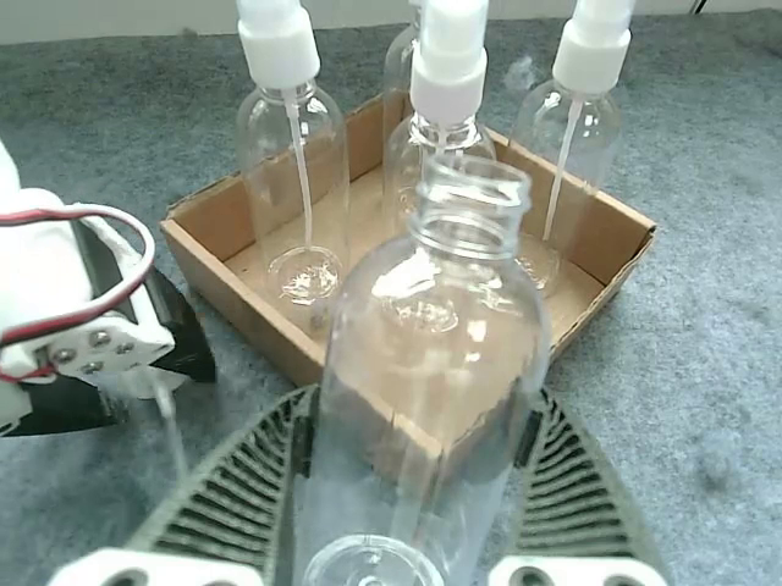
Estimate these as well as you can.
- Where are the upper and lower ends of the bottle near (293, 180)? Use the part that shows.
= (280, 0) and (305, 338)
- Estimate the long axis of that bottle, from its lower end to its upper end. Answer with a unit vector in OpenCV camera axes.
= x=0.07, y=-0.67, z=-0.74
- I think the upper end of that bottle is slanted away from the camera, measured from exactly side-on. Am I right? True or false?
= false
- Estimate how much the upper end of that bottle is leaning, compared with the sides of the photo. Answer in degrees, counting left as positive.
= 4
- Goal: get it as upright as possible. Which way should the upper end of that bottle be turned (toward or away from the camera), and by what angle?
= turn it toward the camera by 4 deg
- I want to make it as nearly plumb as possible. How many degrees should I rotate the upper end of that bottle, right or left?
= turn it left by 3 deg
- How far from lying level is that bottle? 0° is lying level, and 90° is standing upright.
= 85 deg
